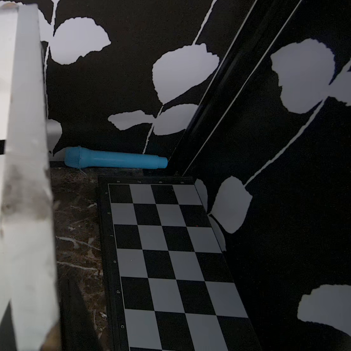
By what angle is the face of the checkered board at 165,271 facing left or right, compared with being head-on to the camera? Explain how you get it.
Normal (right, down, forward): x=0.34, y=-0.59, z=-0.73
Result: Right by 21 degrees.
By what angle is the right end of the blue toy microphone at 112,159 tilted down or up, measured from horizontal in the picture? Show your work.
Ends: right 167,163; left 64,156
Result: Down by 4 degrees.
